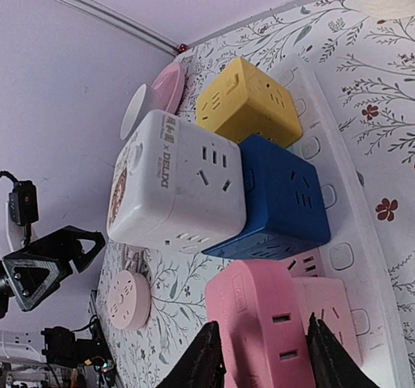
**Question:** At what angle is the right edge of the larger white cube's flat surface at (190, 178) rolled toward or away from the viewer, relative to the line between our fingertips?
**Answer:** 45° away

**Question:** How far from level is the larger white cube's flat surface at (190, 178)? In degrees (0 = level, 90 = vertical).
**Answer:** 88°

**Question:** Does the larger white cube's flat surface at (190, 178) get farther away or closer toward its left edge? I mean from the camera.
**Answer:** Closer

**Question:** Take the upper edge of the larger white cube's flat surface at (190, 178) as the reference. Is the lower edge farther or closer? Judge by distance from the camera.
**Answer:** Closer

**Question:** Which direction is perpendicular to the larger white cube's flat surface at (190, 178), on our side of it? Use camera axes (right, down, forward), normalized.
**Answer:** [0.56, -0.38, -0.74]

